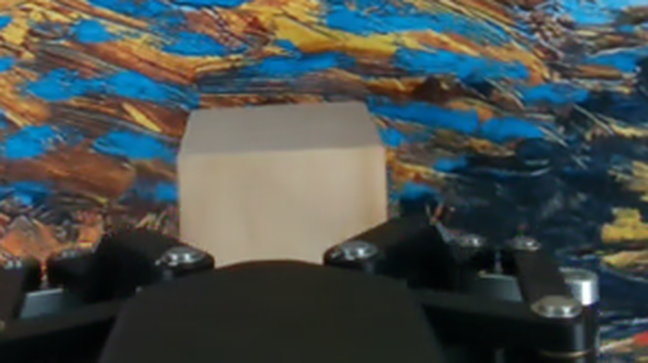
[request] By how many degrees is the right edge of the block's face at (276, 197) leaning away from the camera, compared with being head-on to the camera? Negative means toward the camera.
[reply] 1
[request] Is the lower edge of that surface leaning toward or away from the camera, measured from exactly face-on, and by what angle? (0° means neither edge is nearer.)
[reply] Away by 17 degrees
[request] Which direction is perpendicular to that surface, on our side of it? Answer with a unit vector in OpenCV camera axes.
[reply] [0.06, 0.28, -0.96]
